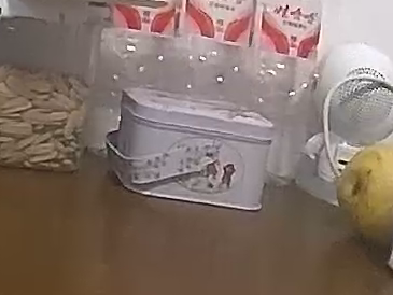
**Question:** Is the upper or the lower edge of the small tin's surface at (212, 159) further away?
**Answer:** lower

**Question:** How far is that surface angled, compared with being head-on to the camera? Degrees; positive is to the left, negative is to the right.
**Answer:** -20

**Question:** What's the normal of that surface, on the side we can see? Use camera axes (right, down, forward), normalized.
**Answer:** [0.32, 0.18, -0.93]

